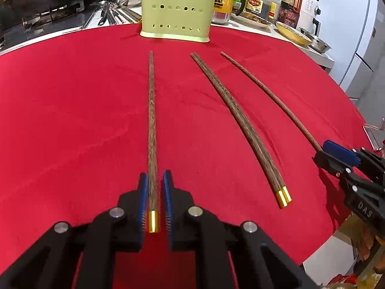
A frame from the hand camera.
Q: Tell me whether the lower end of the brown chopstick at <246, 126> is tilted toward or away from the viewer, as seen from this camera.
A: toward the viewer
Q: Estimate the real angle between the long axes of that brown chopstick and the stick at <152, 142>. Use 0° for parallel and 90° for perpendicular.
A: 10 degrees
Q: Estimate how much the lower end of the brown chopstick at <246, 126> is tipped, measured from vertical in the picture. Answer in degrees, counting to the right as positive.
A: 31
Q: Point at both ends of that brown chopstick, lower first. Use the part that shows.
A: <286, 206> and <192, 52>
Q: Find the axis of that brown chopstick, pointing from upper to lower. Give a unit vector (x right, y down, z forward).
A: (0.32, 0.80, -0.51)
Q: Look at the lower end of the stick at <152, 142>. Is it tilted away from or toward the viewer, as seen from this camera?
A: toward the viewer
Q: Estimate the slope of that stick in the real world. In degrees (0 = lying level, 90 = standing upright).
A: 1 degree
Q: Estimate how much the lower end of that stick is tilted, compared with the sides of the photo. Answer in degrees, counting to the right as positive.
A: 1
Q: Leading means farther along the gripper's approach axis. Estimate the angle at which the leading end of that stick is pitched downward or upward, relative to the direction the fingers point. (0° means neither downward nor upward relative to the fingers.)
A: upward by 36 degrees
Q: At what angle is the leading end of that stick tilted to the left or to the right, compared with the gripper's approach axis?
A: to the left by 1 degree
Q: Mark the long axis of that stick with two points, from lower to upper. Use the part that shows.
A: <154, 232> and <150, 51>
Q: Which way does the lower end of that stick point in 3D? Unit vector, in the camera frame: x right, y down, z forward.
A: (0.15, 0.81, -0.57)
